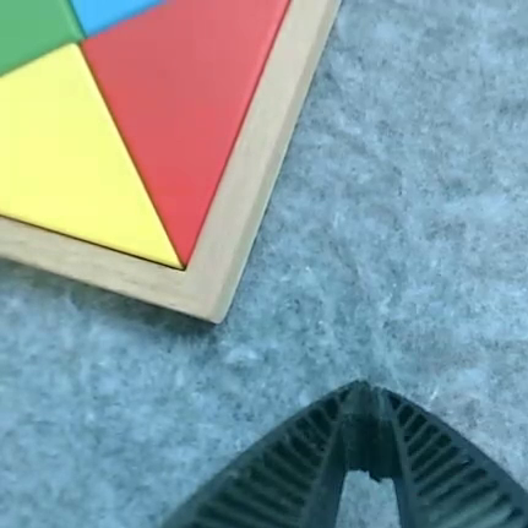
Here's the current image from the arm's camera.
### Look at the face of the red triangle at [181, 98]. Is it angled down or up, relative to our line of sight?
Up.

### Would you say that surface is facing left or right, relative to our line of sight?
Left.

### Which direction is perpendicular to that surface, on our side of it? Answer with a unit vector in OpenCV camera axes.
x=-0.23, y=-0.22, z=-0.95

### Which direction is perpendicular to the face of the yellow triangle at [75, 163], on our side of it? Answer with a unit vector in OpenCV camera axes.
x=-0.25, y=-0.22, z=-0.94

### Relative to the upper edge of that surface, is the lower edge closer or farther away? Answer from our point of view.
Closer.

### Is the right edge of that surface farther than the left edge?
No.

